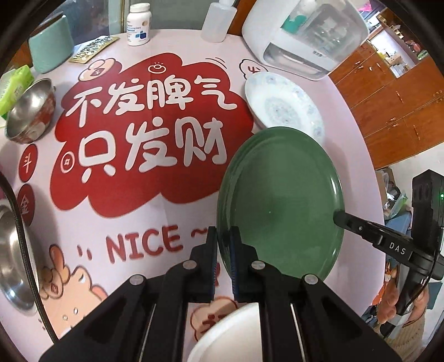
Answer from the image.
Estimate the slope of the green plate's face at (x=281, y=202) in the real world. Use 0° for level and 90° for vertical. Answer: 10 degrees.
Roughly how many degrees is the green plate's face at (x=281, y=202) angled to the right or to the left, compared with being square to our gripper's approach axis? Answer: 20 degrees to the right.
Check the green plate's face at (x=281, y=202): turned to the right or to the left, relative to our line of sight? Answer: To the right.
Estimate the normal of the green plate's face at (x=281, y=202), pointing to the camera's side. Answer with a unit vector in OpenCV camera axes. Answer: [0.35, -0.10, -0.93]
